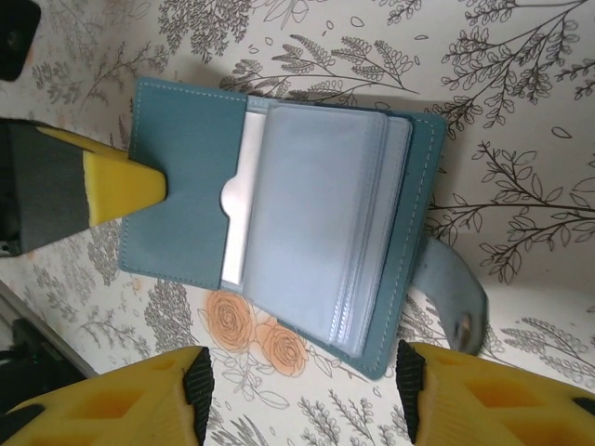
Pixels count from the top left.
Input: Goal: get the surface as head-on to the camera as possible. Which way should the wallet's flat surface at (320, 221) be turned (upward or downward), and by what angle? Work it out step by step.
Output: Normal (right, down, forward): x=-0.64, y=0.06, z=-0.77
Result: Turn it 4 degrees up.
